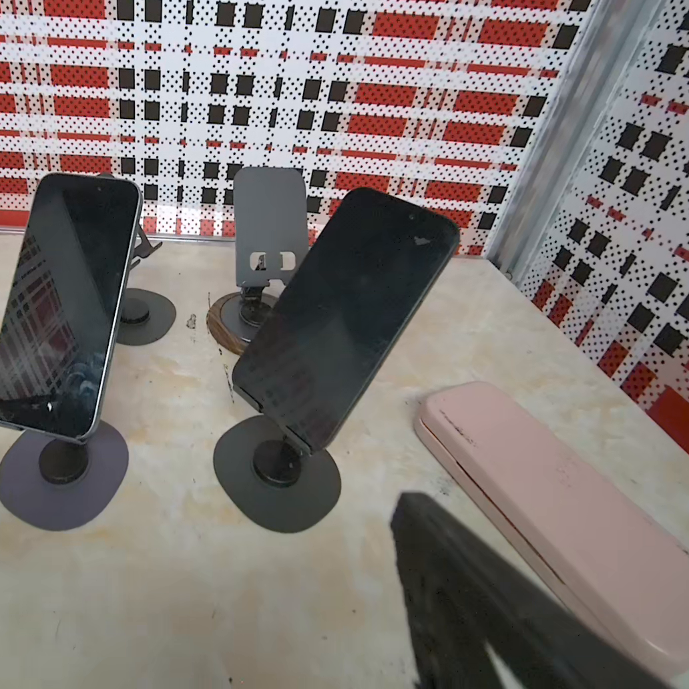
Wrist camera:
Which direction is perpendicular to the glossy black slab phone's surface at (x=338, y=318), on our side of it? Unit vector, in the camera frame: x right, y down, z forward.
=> (-0.19, -0.23, -0.96)
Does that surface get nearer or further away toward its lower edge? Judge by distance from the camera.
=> nearer
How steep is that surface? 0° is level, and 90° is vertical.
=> 46°
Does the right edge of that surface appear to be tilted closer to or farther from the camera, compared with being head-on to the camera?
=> closer to the camera
